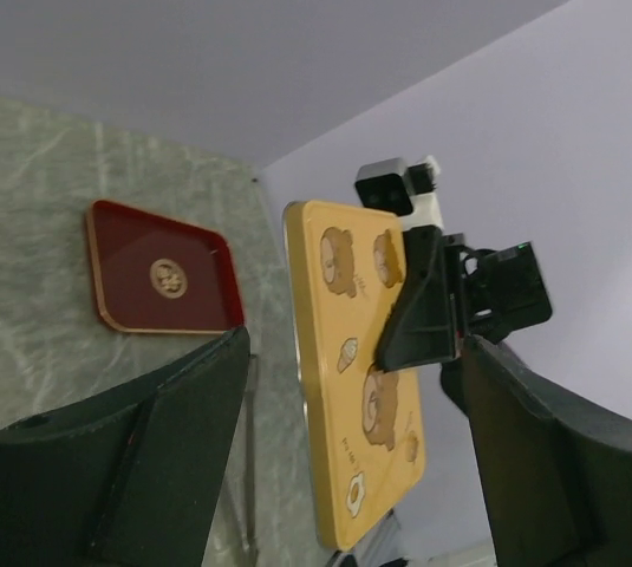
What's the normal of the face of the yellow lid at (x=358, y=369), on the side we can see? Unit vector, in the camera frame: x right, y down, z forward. x=0.80, y=-0.10, z=-0.60
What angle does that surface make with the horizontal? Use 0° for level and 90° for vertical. 16 deg.
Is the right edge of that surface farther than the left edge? Yes.
